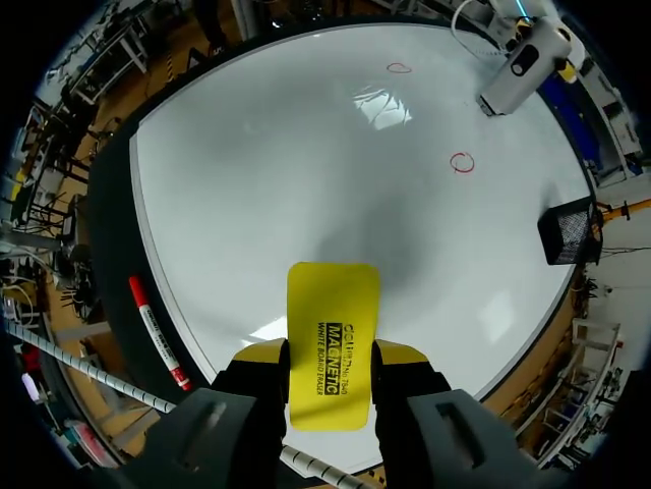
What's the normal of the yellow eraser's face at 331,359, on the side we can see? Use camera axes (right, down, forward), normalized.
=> (0.04, -0.14, -0.99)
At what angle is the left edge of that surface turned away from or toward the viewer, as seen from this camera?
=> 4 degrees toward the viewer
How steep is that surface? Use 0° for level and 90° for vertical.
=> 2 degrees
